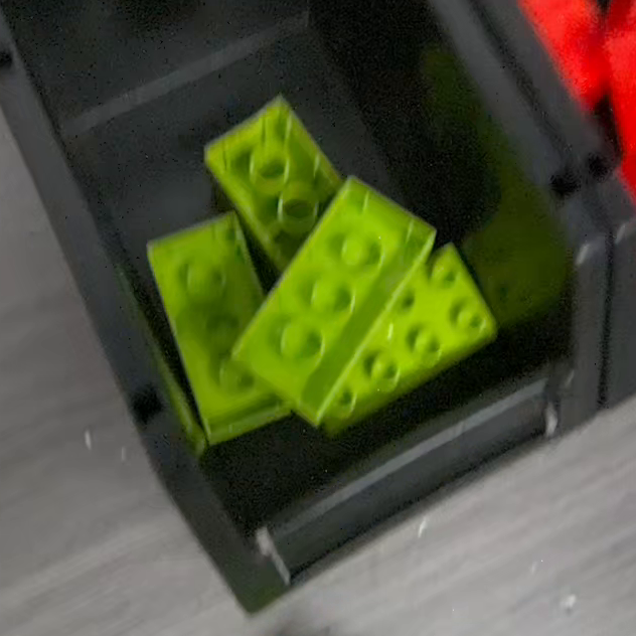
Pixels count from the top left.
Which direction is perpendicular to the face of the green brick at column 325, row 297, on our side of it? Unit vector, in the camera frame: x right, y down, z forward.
(0.01, -0.22, -0.98)
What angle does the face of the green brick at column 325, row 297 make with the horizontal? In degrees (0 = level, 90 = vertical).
5 degrees.
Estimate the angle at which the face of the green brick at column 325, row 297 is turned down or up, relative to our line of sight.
14 degrees up.
